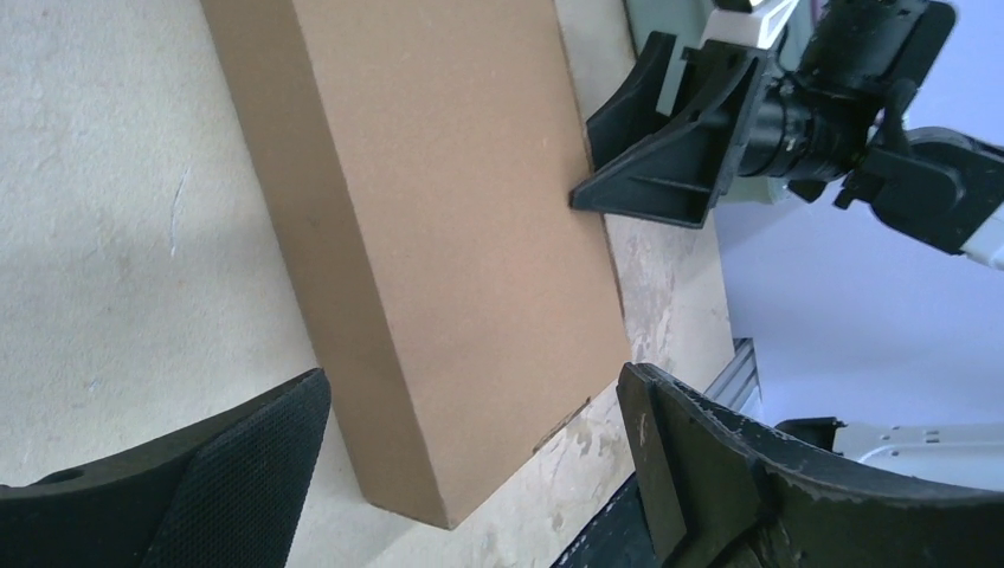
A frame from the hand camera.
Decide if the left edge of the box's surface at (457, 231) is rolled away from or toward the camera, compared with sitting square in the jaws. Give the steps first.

Normal (right, down, forward): (0.74, -0.09, -0.67)
Line between the fingertips: (1.00, 0.01, 0.00)
Result: toward

